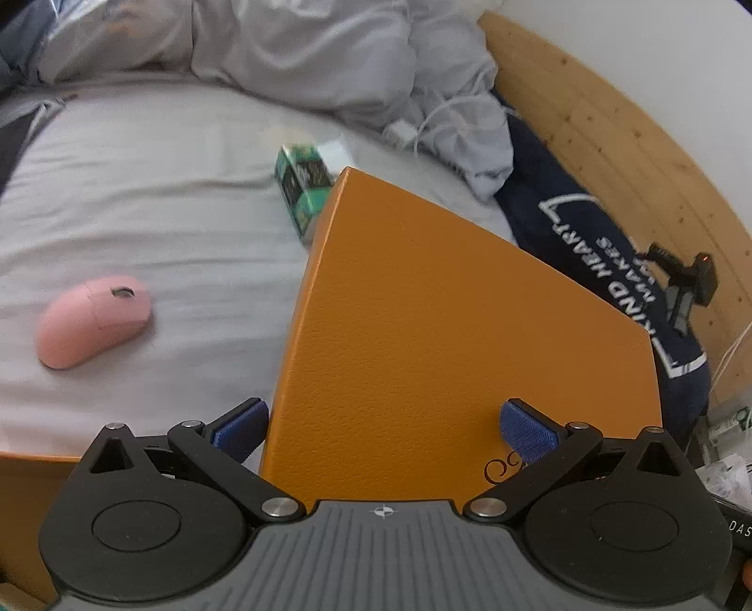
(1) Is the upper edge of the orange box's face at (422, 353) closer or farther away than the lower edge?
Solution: farther away
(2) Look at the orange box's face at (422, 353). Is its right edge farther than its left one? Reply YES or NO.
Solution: YES
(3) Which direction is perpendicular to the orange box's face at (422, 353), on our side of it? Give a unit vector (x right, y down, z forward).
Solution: [0.33, -0.38, -0.86]
